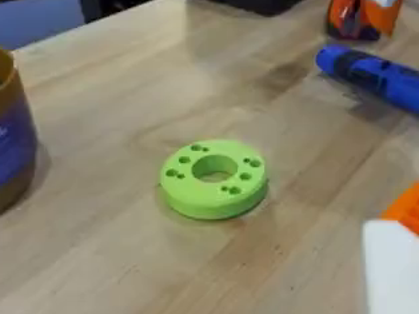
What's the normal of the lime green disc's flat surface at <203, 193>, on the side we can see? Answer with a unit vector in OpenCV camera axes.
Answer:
(-0.08, -0.79, -0.61)
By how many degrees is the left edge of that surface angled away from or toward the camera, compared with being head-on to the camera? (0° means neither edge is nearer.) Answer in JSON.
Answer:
{"direction": "away", "degrees": 8}
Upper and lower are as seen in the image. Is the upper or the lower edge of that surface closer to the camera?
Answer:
lower
